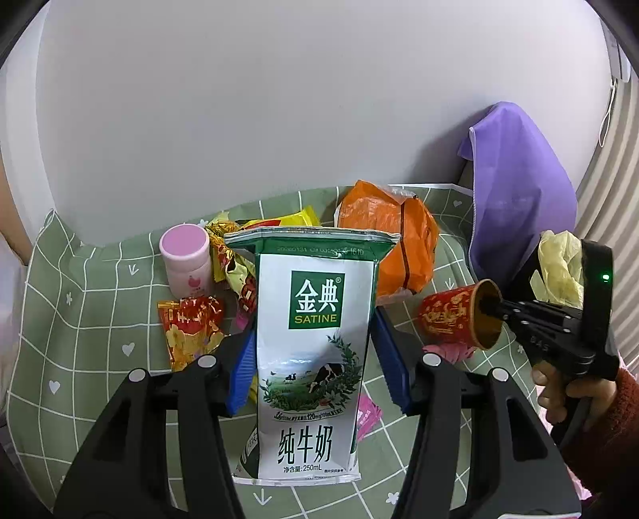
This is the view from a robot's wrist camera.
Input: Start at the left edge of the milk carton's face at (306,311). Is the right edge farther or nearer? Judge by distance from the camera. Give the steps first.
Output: Normal (right, down, forward): x=0.19, y=0.02, z=-0.98
Result: farther
